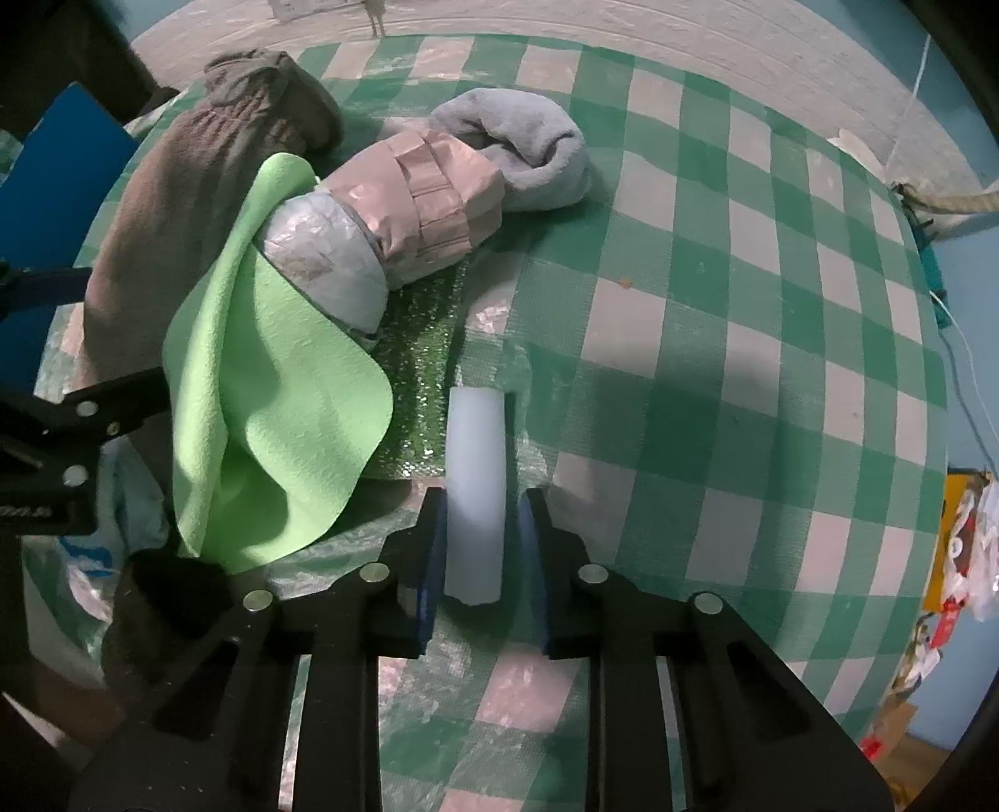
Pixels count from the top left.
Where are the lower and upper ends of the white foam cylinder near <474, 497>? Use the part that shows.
<473, 606> and <475, 387>
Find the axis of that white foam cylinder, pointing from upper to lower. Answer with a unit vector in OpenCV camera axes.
[0.00, 0.97, -0.24]
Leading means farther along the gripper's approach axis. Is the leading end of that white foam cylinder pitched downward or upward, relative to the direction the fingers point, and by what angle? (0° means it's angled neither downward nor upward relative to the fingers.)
61 degrees up.
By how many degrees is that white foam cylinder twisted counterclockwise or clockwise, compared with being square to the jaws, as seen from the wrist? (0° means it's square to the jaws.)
0 degrees.
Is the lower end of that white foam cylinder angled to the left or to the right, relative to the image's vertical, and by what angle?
1 degree left.
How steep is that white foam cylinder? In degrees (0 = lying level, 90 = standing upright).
4 degrees.
